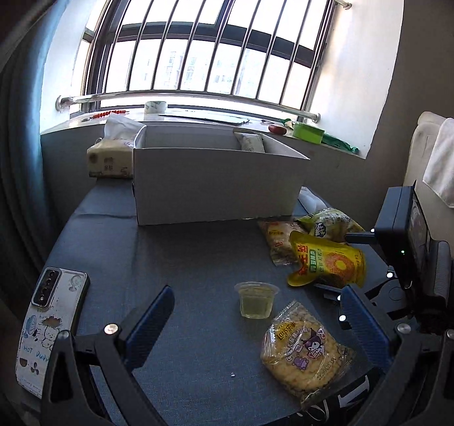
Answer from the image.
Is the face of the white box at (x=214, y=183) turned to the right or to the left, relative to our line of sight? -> right
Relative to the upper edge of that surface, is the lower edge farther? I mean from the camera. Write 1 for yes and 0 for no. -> 1
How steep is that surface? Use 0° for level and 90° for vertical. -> 89 deg
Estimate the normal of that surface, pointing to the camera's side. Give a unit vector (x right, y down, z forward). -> [0.30, 0.53, -0.79]
